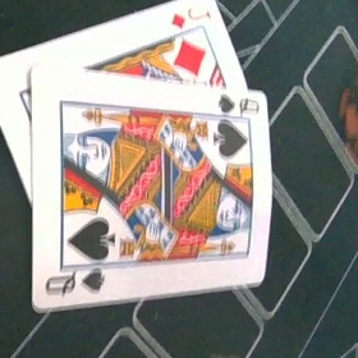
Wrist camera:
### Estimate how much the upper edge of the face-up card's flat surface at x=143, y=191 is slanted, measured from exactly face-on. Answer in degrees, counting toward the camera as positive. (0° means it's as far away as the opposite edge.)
-2

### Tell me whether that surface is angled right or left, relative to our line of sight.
right

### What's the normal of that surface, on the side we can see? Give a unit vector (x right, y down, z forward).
(0.67, -0.04, -0.74)

